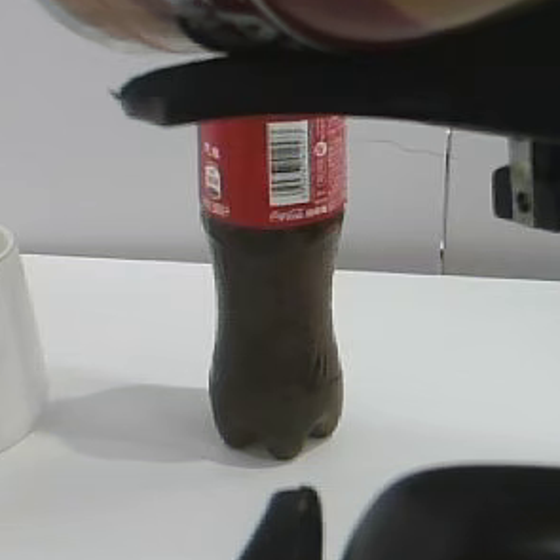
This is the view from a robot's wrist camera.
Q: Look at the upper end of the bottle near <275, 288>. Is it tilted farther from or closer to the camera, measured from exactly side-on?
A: Closer to the camera.
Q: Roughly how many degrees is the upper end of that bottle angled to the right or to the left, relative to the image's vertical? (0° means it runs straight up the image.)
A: 0 degrees.
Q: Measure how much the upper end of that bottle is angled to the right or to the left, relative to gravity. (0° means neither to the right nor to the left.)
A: 0 degrees.
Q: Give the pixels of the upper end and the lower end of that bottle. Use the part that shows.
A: <273, 116> and <276, 458>
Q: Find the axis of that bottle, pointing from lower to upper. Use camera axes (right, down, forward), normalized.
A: [0.00, -0.91, -0.40]
